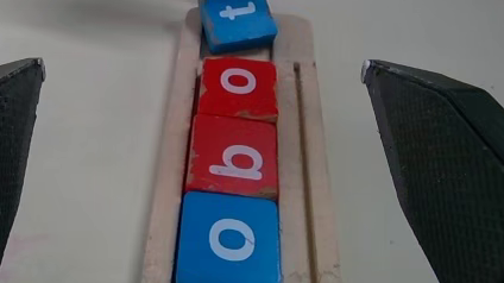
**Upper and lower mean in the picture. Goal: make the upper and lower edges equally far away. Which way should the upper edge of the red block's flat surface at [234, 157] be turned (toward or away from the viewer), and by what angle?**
Turn it toward the viewer by 32°.

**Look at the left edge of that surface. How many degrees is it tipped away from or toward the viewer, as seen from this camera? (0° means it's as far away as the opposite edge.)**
Toward by 8°.

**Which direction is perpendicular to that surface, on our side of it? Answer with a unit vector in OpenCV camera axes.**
(0.14, -0.56, -0.82)

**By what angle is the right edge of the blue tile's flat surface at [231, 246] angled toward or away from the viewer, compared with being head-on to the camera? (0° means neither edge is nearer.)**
Away by 5°.

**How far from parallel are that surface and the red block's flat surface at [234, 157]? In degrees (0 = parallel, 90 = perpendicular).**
2°.

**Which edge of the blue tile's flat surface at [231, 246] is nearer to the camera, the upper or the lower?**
Lower.

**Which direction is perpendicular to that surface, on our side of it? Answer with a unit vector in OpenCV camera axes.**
(0.11, -0.59, -0.80)

